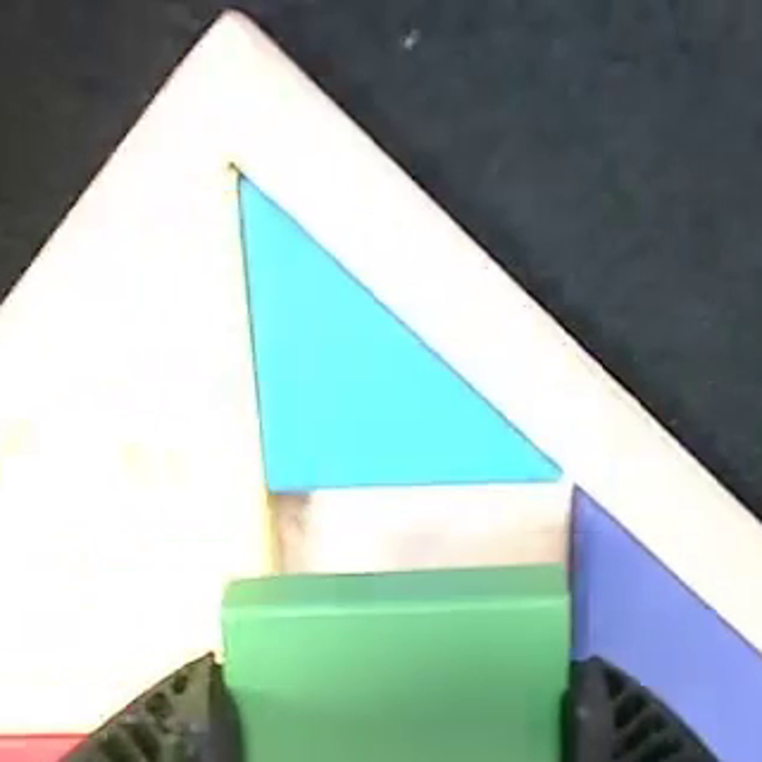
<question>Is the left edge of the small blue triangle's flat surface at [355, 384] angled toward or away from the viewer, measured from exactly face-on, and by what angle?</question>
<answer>away by 1°</answer>
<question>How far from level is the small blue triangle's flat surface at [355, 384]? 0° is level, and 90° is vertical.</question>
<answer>2°</answer>
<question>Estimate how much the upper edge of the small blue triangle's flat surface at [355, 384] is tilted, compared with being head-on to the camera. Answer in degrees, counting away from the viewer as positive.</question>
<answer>-18</answer>
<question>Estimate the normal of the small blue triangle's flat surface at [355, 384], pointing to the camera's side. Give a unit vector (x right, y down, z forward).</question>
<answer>[0.00, 0.30, -0.95]</answer>
